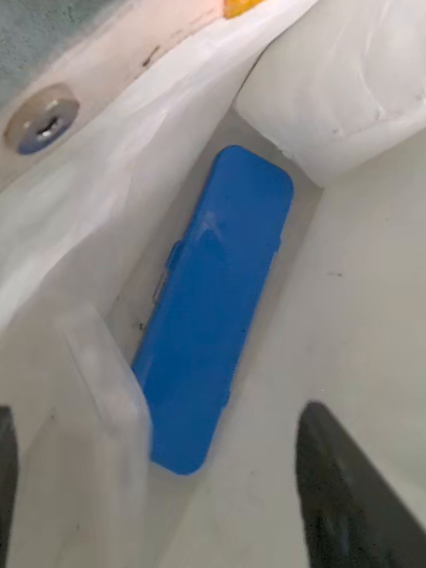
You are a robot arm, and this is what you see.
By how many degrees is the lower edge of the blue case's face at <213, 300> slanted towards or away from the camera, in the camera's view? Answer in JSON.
{"direction": "away", "degrees": 3}
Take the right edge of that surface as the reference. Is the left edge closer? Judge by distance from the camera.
yes
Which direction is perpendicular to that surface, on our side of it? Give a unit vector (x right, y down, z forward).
[0.28, 0.03, -0.96]
